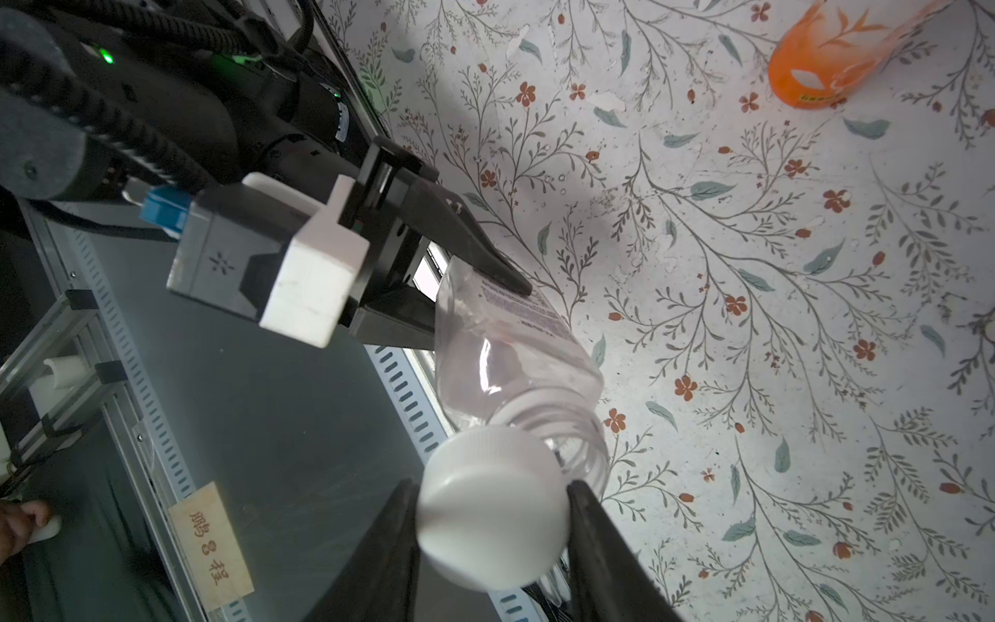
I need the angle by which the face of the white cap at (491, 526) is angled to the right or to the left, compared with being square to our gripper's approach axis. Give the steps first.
Normal (right, down, forward): x=0.01, y=0.18, z=-0.98
Fingers: x=0.00, y=-0.46, z=0.89
Result: 0 degrees
